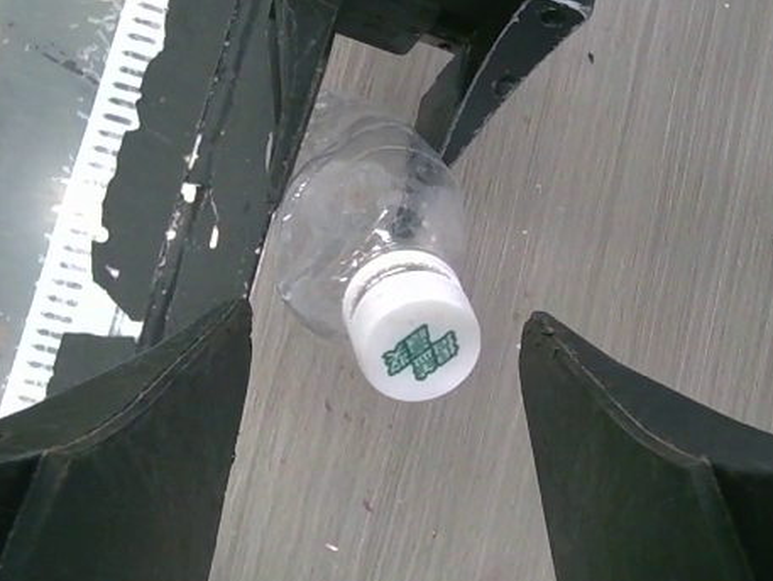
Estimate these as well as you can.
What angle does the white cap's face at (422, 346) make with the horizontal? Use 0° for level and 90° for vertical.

22 degrees

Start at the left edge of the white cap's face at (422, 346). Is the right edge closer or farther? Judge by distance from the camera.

Farther

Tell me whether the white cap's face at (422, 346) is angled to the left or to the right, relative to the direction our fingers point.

Right

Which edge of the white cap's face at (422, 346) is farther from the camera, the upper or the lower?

Lower

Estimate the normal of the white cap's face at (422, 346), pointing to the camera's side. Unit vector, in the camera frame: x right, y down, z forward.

x=0.15, y=0.42, z=-0.89

